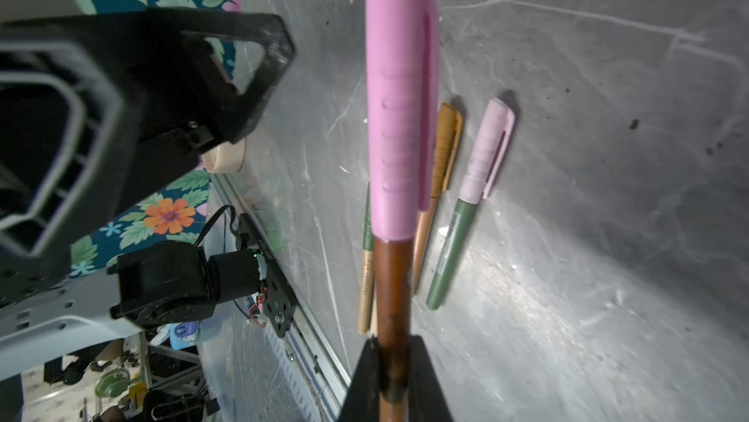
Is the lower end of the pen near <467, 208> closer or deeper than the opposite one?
deeper
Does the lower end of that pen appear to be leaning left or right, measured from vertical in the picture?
left
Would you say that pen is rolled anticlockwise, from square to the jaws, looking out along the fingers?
no
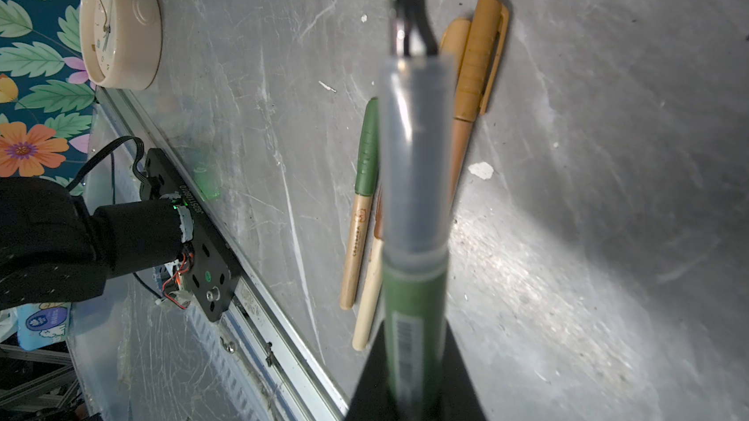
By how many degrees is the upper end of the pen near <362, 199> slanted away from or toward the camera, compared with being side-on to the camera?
toward by 21 degrees
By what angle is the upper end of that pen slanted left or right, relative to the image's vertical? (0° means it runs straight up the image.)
right by 7 degrees
